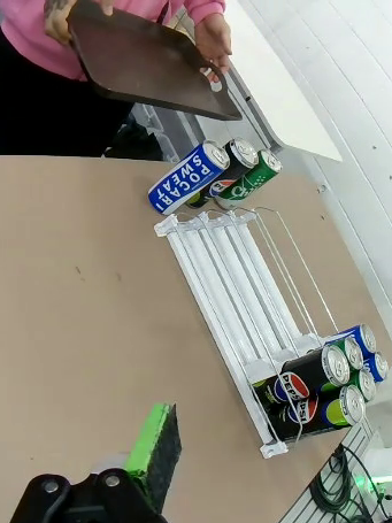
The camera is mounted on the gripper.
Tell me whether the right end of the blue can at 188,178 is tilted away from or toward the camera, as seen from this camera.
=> Toward.
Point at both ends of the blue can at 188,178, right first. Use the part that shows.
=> 223,149 and 153,207
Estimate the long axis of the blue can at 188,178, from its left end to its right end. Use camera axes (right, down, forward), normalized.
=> x=0.68, y=-0.48, z=-0.56
